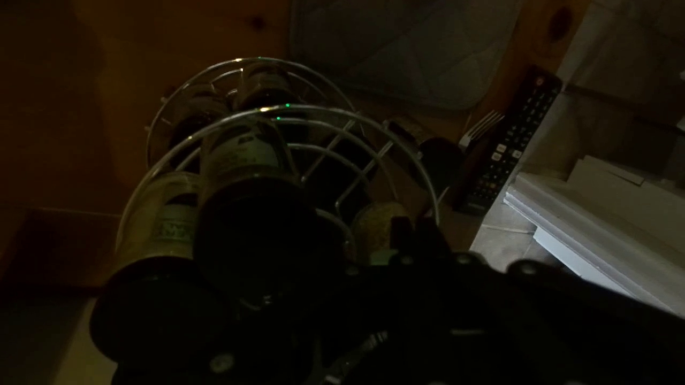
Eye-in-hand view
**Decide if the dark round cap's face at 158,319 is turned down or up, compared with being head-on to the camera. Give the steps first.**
Normal (right, down, forward): x=0.31, y=0.38, z=-0.87
Result: down

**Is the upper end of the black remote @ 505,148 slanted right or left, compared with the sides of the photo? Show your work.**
Ends: upper 548,71; lower 467,217
Result: right

